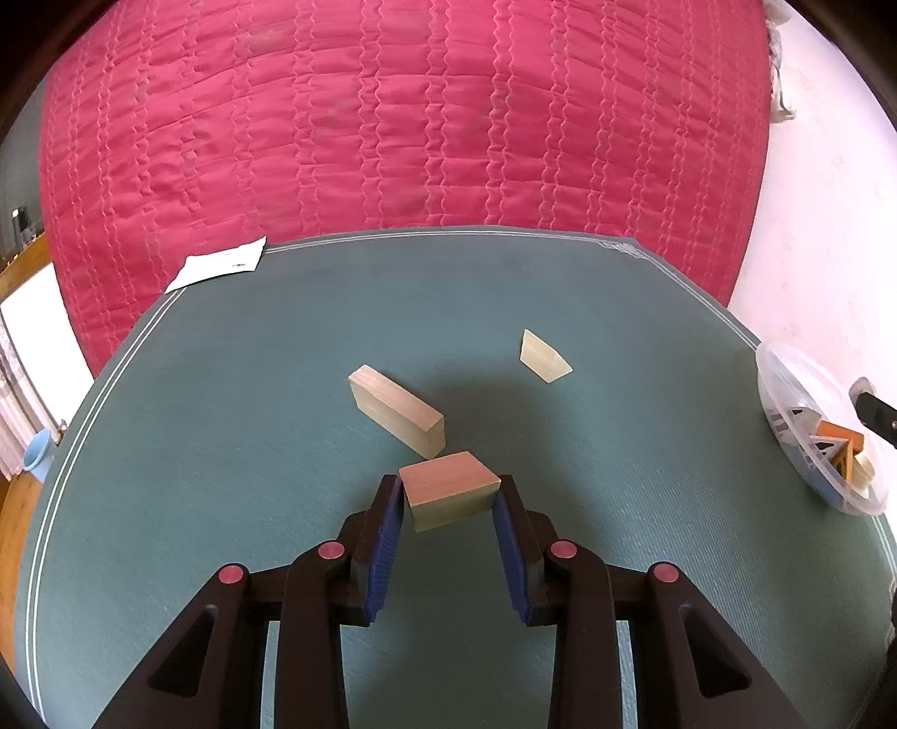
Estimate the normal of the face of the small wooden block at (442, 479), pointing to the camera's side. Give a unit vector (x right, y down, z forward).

(-0.08, -0.96, -0.28)

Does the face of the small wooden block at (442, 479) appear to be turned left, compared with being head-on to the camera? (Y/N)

Y

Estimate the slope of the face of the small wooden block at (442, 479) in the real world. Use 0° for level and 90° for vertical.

23°

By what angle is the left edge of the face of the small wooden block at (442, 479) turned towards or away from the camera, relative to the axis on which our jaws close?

away by 5°

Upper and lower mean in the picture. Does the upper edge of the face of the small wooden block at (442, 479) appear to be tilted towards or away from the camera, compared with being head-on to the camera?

away

